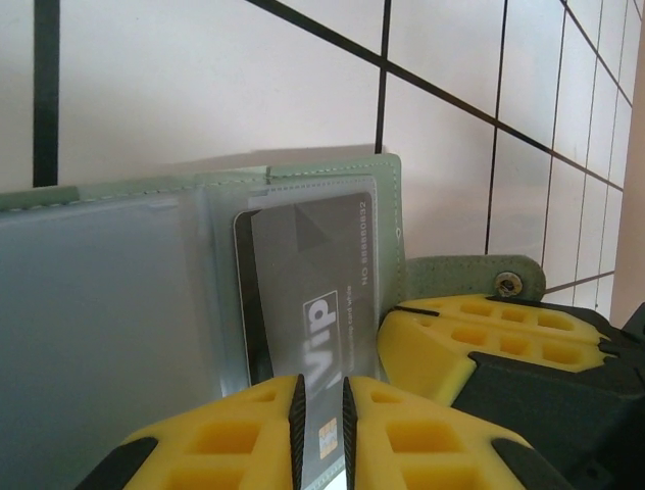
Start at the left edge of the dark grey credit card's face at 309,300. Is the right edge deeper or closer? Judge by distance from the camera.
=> deeper
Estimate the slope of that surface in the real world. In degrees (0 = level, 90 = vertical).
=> 1 deg
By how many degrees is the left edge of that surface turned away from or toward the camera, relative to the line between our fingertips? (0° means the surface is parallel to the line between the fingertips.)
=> toward the camera by 45 deg
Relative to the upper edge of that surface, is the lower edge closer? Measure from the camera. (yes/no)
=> no
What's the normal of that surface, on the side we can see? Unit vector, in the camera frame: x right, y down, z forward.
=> (0.71, 0.07, -0.70)
